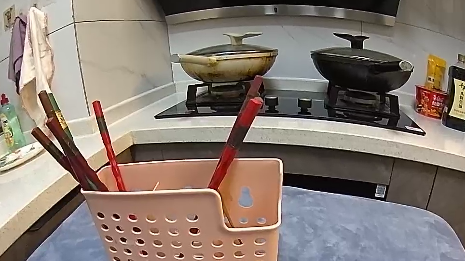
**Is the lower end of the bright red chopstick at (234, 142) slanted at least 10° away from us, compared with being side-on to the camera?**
Yep.

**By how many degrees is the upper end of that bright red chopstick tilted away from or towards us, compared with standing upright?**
Towards by 6°.

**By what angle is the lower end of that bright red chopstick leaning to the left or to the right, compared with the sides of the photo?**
Left by 26°.

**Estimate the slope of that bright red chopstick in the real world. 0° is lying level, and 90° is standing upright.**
64°.

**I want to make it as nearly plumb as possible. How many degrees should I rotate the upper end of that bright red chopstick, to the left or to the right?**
Turn it left by 26°.

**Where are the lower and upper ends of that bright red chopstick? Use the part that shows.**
(212, 189) and (257, 96)

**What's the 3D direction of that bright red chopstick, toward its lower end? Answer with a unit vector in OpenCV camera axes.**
[-0.39, 0.86, 0.34]

